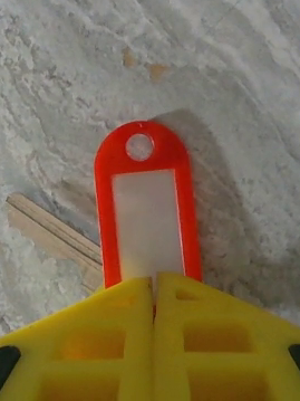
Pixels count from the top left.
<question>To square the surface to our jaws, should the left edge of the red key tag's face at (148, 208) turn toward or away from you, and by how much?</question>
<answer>Turn it toward me by 7 deg</answer>
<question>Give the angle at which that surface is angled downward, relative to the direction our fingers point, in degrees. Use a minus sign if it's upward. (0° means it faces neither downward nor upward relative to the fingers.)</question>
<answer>-26</answer>
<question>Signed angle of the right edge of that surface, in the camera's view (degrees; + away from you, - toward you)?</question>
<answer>-8</answer>
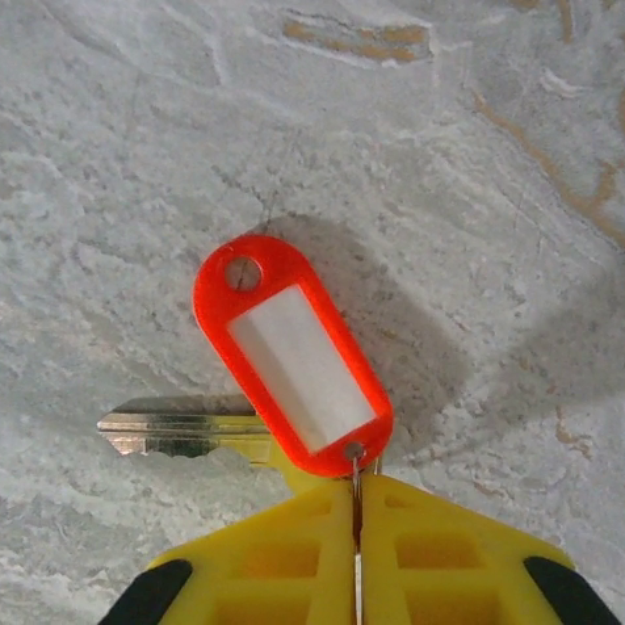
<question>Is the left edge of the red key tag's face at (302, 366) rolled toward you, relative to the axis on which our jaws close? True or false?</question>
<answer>True</answer>
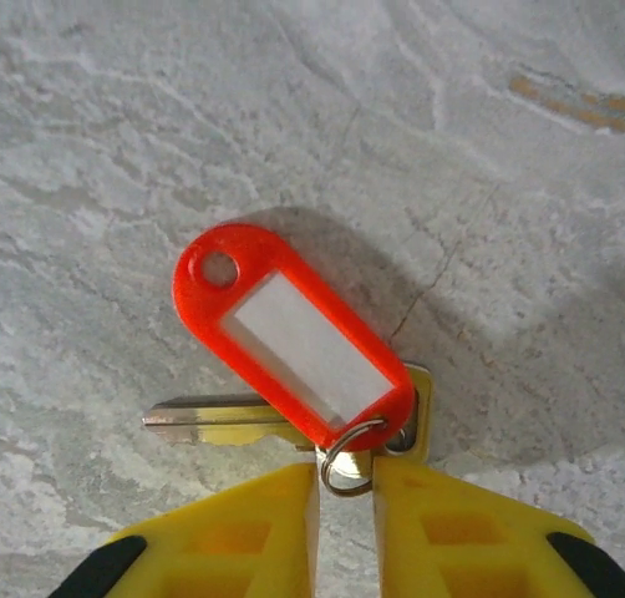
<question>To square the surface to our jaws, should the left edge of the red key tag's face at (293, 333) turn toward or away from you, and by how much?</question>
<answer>Turn it away from me by 4 deg</answer>
